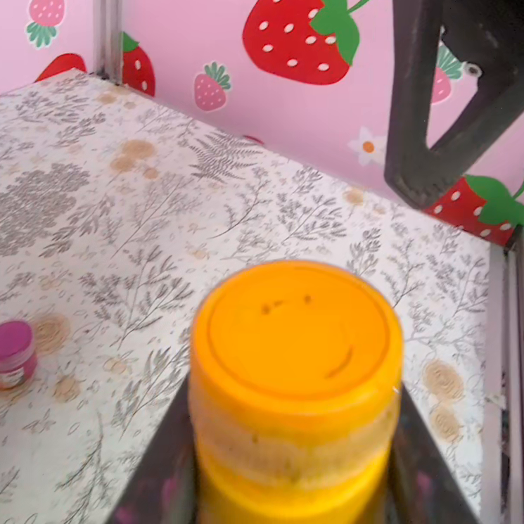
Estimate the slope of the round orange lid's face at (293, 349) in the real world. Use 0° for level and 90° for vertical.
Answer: 9 deg.
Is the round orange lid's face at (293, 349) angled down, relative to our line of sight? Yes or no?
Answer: No.
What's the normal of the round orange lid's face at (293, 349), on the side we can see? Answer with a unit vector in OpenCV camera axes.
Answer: (-0.01, -0.76, -0.65)
